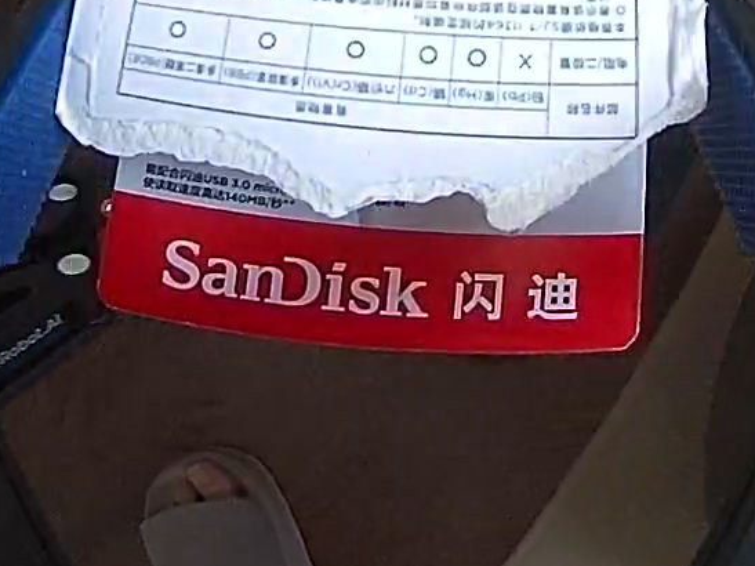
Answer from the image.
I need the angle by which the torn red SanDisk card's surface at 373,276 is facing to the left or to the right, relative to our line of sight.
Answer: to the left by 2 deg
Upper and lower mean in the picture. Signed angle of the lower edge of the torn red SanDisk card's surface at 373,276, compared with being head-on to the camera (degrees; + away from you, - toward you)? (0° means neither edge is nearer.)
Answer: 3
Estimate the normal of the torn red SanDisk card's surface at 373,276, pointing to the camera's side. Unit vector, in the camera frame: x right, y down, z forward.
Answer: [-0.03, 0.06, -1.00]
